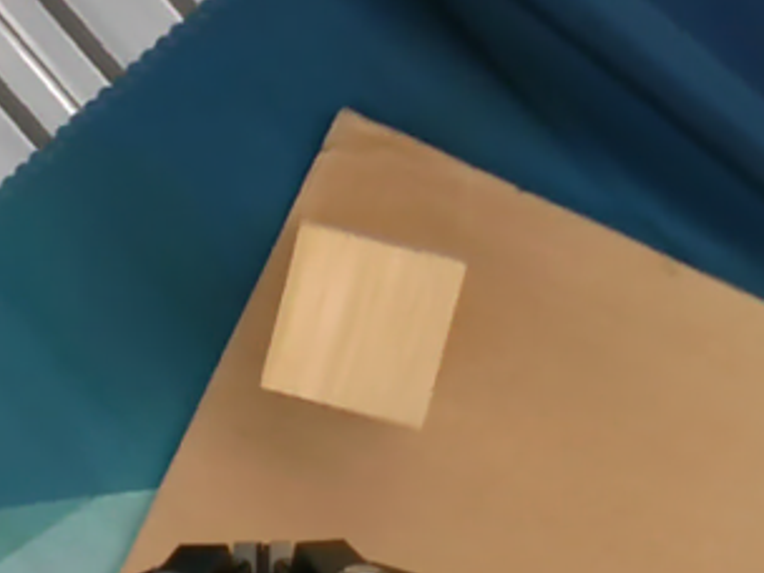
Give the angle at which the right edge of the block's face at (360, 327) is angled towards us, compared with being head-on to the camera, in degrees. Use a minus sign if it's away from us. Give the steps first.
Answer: Normal (right, down, forward): x=0.07, y=0.10, z=-0.99
Result: -3
